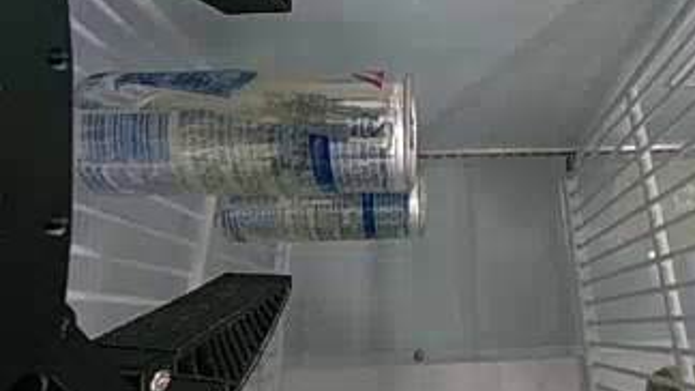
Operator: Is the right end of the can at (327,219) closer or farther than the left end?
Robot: closer
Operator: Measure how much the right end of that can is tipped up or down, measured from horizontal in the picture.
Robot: 2° up
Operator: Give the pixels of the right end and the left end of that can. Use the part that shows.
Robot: (426,215) and (217,223)
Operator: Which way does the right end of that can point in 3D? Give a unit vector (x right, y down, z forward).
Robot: [0.98, -0.02, -0.20]
